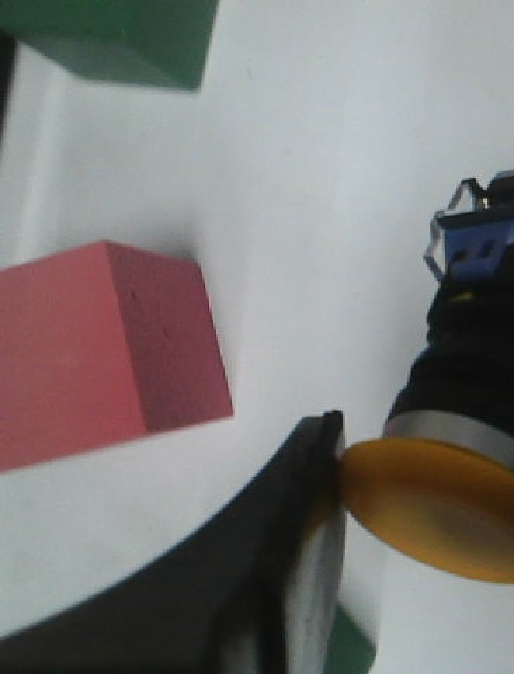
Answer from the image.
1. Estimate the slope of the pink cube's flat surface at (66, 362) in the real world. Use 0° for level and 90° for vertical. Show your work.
Normal (right, down, forward): (-0.35, -0.03, -0.94)
Up: (-0.39, -0.02, -0.92)
Result: 2 degrees.
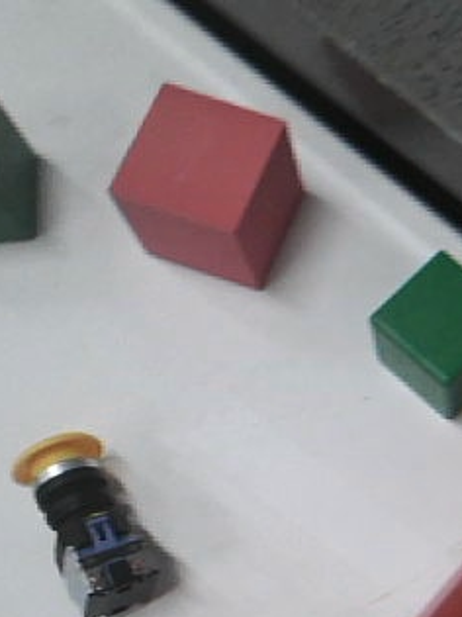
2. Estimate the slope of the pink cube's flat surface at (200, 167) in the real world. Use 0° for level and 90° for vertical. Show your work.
Normal (right, down, forward): (-0.22, -0.38, -0.90)
Up: (-0.22, -0.41, -0.88)
Result: 2 degrees.
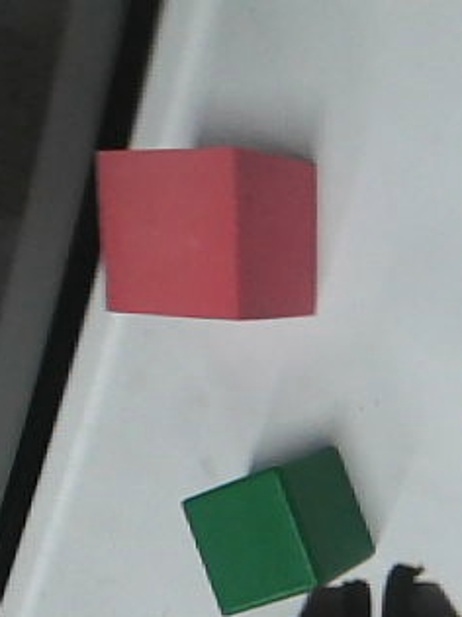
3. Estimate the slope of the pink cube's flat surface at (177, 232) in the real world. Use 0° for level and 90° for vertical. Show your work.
Normal (right, down, forward): (-0.54, 0.10, -0.84)
Up: (-0.56, 0.05, -0.82)
Result: 3 degrees.
